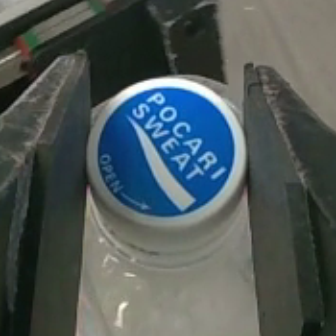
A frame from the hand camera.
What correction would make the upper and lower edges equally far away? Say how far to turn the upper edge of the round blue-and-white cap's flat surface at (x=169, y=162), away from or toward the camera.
Turn it toward the camera by 7°.
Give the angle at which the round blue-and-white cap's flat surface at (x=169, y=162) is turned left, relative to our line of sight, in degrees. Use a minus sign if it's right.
1
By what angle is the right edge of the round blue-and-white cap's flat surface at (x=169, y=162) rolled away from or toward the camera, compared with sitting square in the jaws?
0°.
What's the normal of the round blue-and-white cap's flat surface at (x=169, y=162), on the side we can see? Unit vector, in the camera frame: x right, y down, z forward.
[-0.03, -0.11, -0.99]
